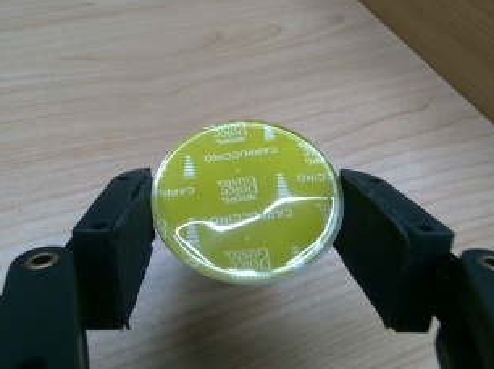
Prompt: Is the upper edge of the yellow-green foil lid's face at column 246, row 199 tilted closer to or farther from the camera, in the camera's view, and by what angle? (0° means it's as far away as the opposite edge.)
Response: farther from the camera by 24 deg

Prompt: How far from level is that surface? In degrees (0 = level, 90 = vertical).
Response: 11 deg

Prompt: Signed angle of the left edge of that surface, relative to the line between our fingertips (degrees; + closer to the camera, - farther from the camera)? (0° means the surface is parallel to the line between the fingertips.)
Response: -6

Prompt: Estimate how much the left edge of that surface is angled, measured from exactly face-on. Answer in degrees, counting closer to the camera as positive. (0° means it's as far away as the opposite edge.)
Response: -1

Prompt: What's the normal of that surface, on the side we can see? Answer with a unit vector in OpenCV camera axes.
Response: (-0.01, -0.45, -0.89)

